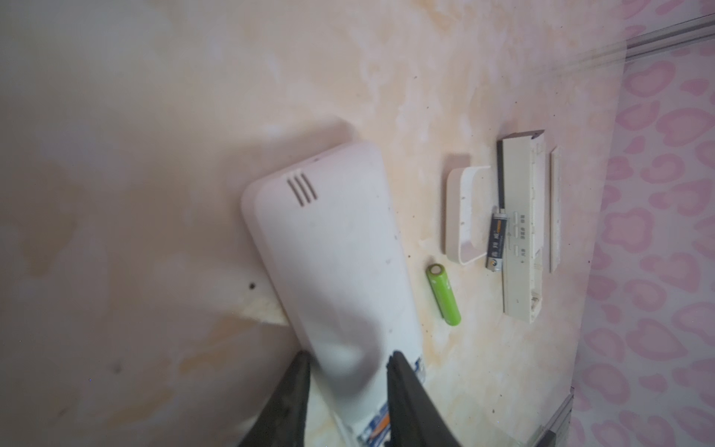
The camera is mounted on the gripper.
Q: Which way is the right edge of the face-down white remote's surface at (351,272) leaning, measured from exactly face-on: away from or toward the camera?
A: Away
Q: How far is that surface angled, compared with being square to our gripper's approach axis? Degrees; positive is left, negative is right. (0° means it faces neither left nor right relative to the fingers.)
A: -35
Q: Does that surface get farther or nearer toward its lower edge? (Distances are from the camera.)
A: Farther
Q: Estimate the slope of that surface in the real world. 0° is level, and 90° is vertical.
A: 4°
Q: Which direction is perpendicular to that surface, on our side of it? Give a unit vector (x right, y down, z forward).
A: (0.60, 0.12, -0.79)
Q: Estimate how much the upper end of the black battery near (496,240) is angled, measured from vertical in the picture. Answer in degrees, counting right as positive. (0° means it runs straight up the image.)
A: 6
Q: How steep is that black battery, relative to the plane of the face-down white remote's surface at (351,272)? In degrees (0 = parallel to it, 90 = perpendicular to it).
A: 2°
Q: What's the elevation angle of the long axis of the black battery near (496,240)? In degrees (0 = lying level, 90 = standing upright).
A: 1°
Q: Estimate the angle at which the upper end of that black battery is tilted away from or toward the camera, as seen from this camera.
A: Toward by 3°
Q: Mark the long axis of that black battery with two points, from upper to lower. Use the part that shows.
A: (500,209) and (493,271)
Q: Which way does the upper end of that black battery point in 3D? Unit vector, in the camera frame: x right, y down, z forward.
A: (0.09, -0.99, -0.05)
